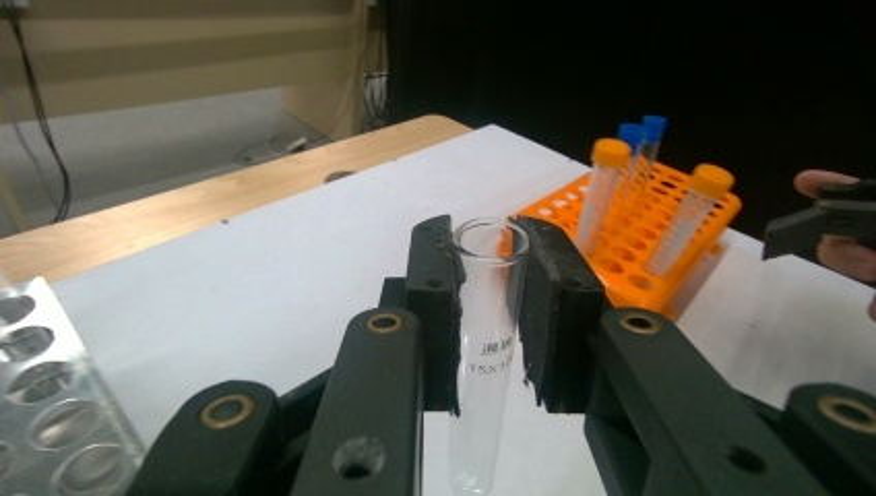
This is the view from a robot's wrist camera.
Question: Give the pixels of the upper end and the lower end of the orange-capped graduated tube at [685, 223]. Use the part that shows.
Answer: [718, 167] and [654, 275]

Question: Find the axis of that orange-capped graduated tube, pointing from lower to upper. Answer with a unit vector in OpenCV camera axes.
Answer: [0.09, -0.73, -0.67]

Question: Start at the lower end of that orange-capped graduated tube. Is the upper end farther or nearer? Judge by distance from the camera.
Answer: Nearer.

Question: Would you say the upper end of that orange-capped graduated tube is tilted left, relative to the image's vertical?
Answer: No.

